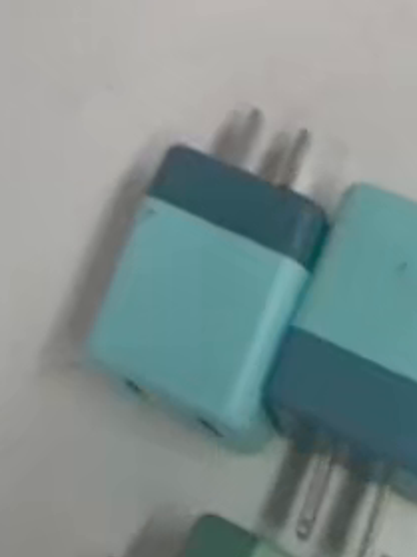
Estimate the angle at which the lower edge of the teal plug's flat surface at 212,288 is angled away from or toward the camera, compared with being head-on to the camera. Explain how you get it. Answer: Normal (right, down, forward): (-0.23, -0.28, -0.93)
Result: Toward by 16°.
